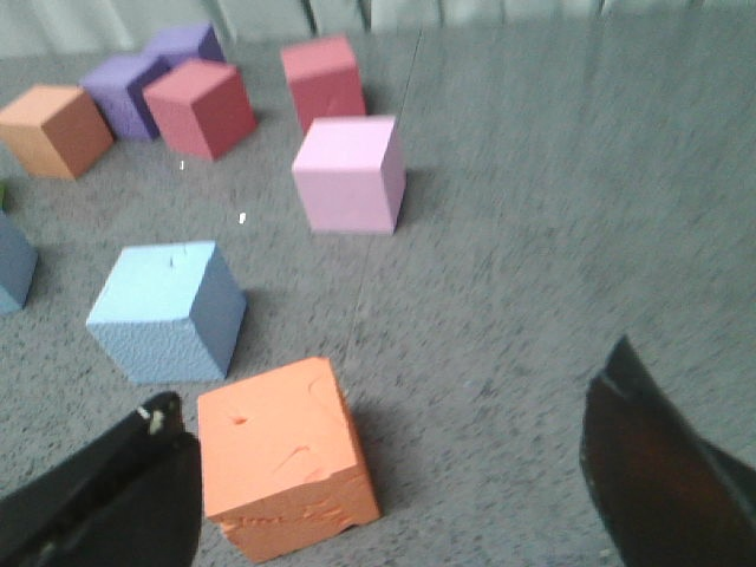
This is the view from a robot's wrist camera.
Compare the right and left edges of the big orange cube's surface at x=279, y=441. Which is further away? The left edge
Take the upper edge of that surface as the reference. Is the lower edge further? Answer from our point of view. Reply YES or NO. NO
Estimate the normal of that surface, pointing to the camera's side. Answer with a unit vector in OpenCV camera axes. x=-0.13, y=-0.69, z=-0.71
